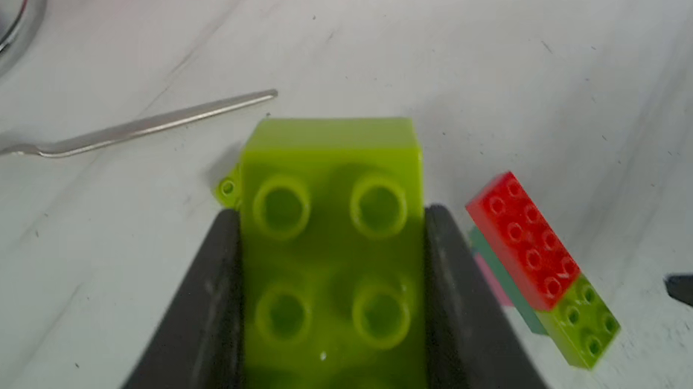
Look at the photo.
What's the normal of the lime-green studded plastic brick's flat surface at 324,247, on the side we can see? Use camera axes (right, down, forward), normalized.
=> x=0.06, y=0.28, z=-0.96
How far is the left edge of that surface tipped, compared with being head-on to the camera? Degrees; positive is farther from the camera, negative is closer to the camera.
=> -1
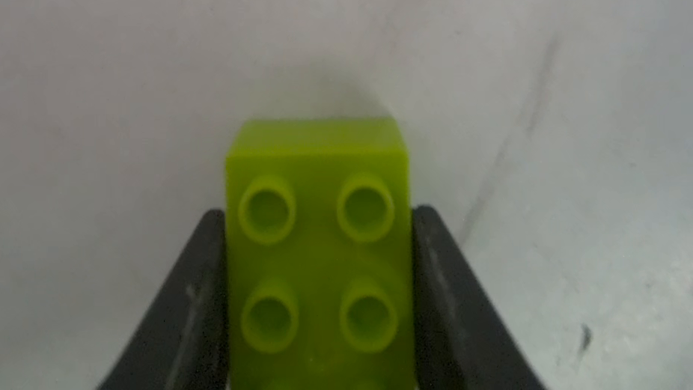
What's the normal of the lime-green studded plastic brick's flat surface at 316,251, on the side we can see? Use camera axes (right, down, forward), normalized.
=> x=0.05, y=0.41, z=-0.91
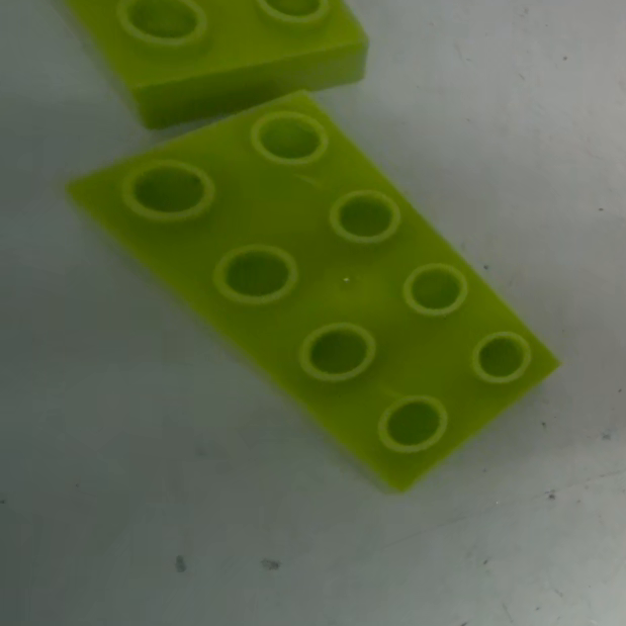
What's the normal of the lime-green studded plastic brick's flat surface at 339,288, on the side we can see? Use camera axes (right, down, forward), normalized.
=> x=0.00, y=-0.17, z=-0.98
